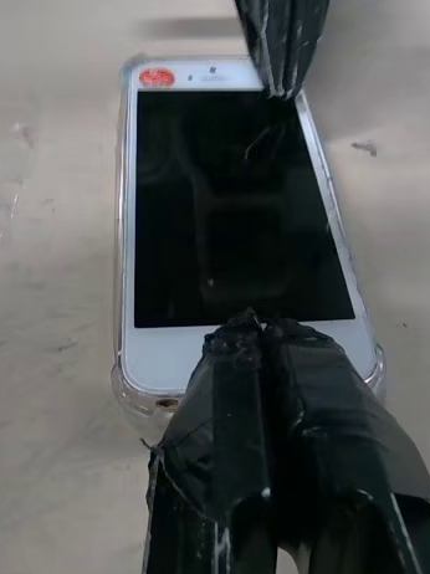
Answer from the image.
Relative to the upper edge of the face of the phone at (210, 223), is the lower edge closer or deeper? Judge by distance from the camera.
Closer
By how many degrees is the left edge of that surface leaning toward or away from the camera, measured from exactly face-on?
Toward the camera by 4°
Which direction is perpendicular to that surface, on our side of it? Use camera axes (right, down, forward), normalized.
[0.06, -0.54, -0.84]
